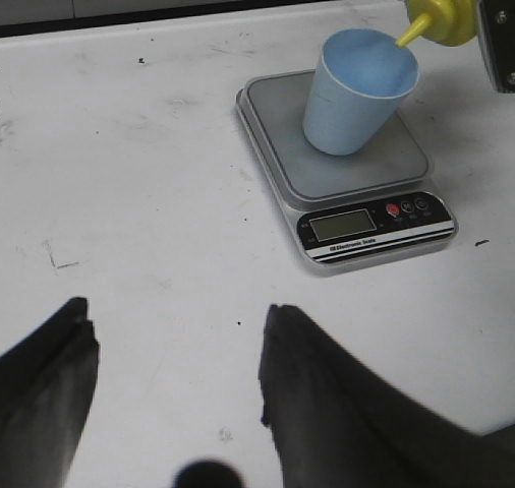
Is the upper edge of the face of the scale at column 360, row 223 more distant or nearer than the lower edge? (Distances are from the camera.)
more distant
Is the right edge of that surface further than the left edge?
yes
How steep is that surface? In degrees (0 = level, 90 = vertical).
7°
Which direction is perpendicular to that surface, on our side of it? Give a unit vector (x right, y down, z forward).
(0.26, -0.38, -0.89)
